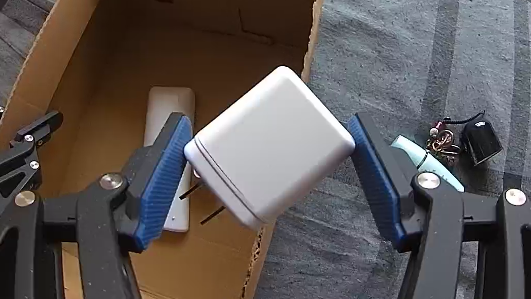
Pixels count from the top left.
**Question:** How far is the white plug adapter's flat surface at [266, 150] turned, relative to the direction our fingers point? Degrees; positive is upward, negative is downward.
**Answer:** 36

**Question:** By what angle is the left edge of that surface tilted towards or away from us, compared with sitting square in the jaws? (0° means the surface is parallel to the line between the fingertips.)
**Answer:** 4 degrees away.

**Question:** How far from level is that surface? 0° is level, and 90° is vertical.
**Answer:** 7 degrees.

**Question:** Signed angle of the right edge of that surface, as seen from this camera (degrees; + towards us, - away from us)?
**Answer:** 5

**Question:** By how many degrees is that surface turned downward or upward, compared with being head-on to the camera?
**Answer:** 0 degrees.

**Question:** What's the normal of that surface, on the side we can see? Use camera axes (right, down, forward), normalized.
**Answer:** x=-0.09, y=-0.01, z=-1.00

